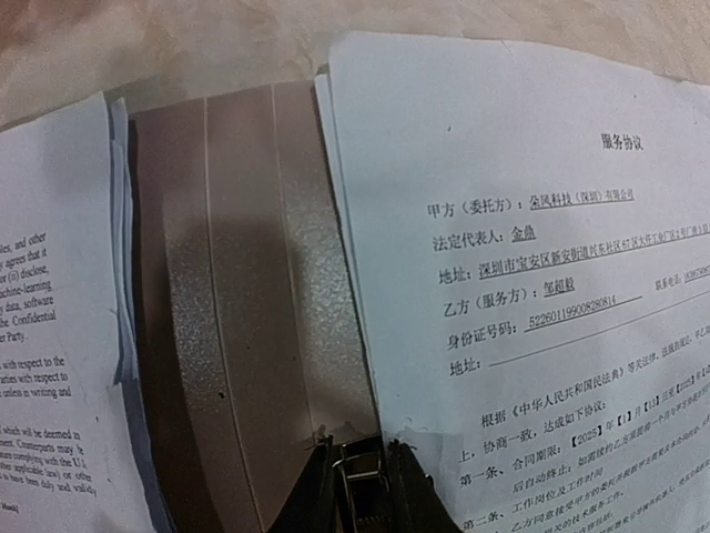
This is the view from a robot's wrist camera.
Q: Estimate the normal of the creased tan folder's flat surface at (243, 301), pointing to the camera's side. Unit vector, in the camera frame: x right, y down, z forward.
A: (0.10, -0.11, -0.99)
